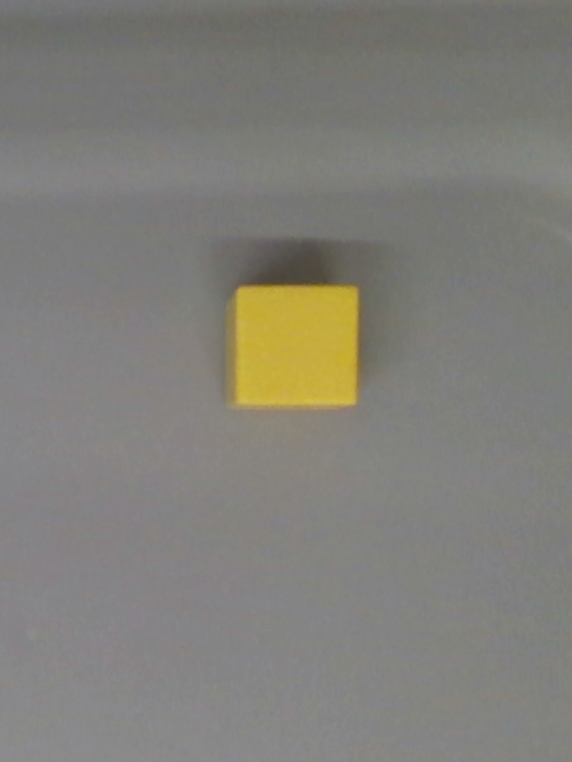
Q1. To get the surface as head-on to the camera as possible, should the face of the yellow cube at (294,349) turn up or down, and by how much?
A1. Turn it 2° down.

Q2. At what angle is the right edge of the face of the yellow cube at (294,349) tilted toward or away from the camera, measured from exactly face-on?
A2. 9° away from the camera.

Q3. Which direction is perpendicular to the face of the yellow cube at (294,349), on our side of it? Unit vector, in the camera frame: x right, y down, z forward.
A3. (0.15, -0.01, -0.99)

